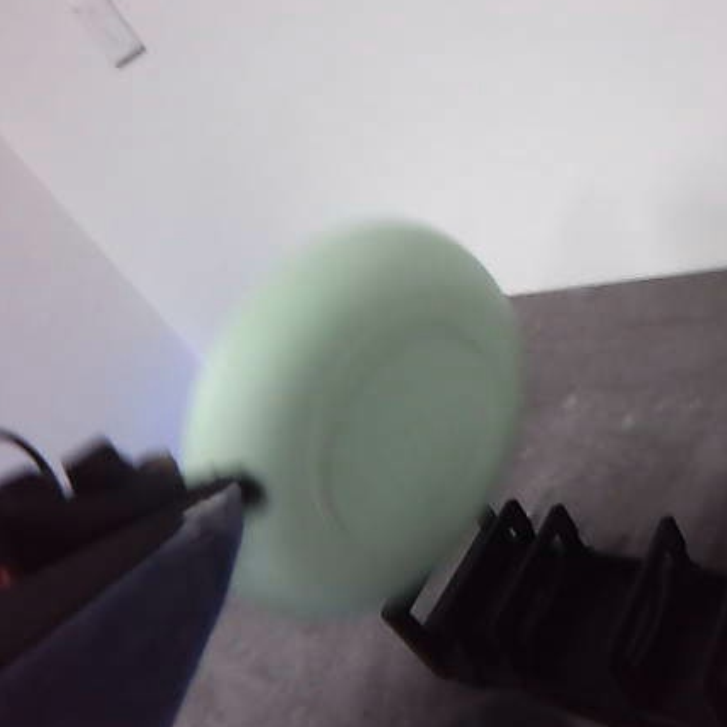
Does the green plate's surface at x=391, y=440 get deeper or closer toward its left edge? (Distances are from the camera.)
Closer.
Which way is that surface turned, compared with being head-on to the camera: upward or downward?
Down.
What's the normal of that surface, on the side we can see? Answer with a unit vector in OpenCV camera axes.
x=0.59, y=0.17, z=-0.79
